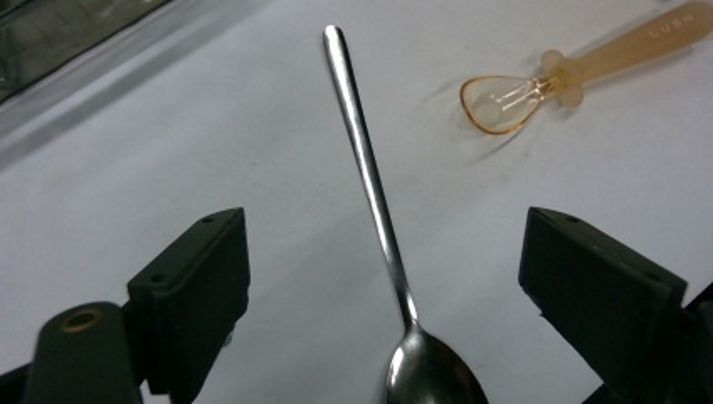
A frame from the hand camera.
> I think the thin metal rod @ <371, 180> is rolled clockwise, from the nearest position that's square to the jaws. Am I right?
No
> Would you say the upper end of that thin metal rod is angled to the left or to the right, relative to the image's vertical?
To the left
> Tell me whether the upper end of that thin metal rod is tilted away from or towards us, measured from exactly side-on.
Away from us
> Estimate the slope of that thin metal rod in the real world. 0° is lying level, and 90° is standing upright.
0°
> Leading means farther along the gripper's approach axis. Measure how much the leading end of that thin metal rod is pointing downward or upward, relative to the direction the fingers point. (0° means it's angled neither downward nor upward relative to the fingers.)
62° upward
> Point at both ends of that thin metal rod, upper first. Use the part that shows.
<328, 26> and <412, 328>
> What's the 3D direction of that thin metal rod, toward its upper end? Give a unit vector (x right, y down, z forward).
x=-0.25, y=-0.95, z=0.17
